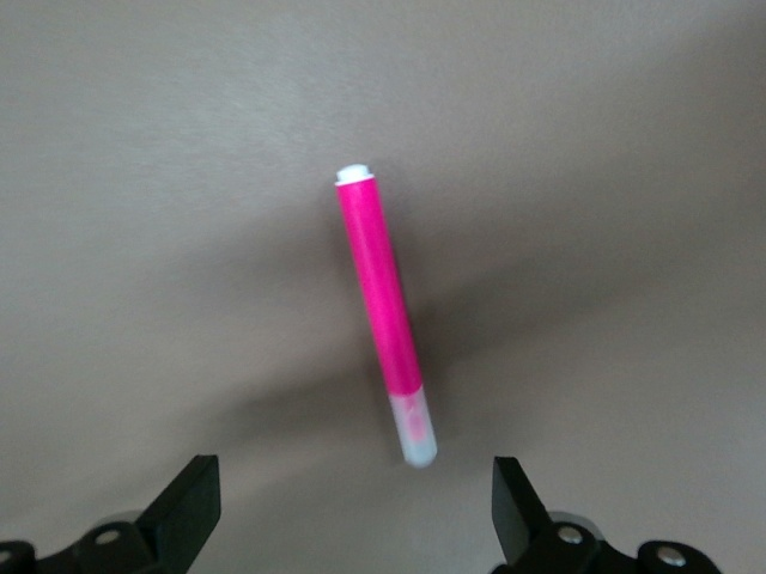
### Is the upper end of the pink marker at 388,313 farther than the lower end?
no

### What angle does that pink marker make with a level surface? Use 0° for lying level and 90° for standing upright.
1°

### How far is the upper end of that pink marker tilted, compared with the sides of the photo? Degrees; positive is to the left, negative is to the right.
14

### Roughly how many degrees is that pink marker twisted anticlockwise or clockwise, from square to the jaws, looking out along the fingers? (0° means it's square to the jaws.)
anticlockwise by 12°

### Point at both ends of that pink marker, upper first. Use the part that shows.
351,165 and 425,466

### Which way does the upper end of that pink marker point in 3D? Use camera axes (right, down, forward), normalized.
x=-0.23, y=-0.93, z=-0.27

